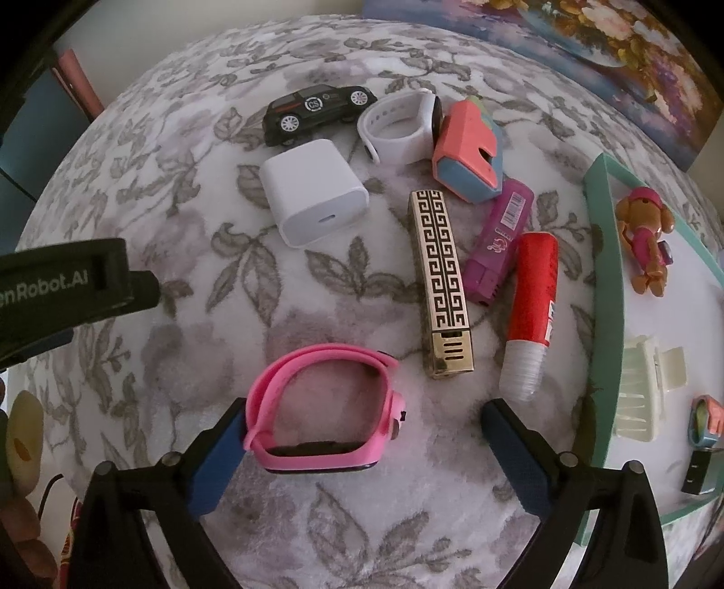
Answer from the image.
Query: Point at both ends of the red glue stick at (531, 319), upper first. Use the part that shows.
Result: (537, 231) and (514, 405)
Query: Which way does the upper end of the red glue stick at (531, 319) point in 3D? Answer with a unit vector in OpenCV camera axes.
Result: (0.22, -0.96, 0.15)
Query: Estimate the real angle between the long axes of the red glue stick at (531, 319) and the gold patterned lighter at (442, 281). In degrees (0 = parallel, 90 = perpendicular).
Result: 18°
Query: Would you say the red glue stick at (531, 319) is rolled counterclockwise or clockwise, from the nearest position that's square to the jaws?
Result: Clockwise
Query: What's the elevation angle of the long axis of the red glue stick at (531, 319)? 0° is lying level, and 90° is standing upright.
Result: 9°
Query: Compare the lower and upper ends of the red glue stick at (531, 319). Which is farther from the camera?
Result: Upper
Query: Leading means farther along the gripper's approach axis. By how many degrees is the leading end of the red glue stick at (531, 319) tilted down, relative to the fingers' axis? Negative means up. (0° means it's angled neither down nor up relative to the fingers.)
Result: -71
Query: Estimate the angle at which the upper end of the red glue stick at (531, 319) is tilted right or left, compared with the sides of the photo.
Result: 8° right
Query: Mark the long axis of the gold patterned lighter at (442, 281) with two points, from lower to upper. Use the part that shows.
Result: (453, 375) and (424, 189)
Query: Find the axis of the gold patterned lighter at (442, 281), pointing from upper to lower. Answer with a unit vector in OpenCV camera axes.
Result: (0.06, 0.95, -0.31)
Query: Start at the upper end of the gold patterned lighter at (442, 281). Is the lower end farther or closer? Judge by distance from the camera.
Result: Closer
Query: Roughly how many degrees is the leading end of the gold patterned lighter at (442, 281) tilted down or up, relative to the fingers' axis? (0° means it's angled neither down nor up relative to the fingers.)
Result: 62° up
